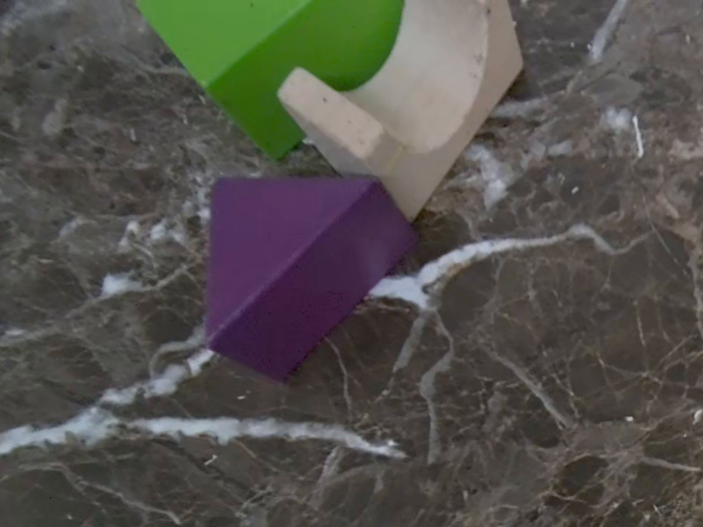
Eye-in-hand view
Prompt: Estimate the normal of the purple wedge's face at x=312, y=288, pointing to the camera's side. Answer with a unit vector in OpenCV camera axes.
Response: x=0.56, y=0.57, z=-0.60

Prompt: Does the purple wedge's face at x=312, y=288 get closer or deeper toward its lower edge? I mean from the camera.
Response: deeper

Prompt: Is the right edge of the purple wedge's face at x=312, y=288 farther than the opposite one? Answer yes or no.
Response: yes

